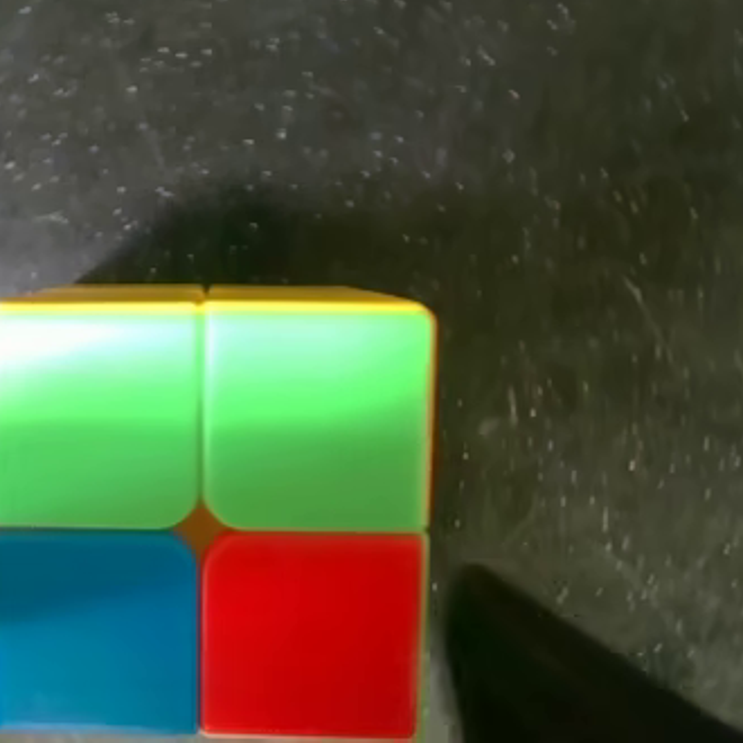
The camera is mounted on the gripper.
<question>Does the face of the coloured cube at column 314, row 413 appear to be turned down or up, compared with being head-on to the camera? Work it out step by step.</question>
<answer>Normal (right, down, forward): x=0.20, y=0.14, z=-0.97
Result: down</answer>
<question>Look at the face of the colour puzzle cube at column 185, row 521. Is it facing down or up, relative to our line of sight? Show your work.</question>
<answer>Normal (right, down, forward): x=0.21, y=0.13, z=-0.97
Result: down</answer>
